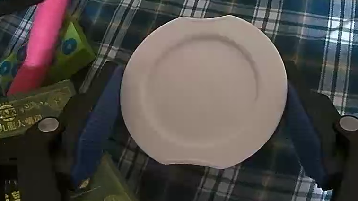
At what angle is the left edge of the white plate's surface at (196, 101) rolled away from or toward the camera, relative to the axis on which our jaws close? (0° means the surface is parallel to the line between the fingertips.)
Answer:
6° away
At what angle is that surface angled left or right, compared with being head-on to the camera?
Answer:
7° left
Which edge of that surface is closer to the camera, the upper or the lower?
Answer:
lower
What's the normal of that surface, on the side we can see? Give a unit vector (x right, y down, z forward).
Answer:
[-0.17, -0.26, -0.95]
